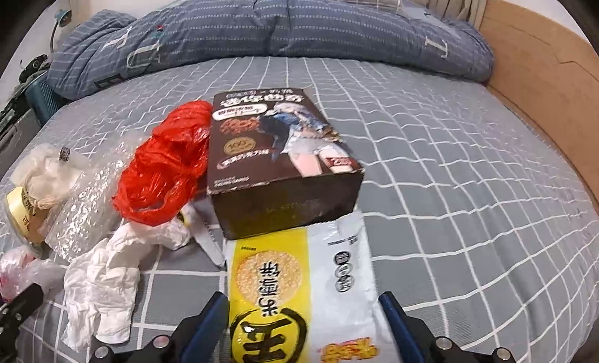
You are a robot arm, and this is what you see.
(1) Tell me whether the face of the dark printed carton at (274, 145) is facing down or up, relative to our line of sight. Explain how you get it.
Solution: Normal (right, down, forward): x=0.06, y=-0.73, z=-0.68
Result: up
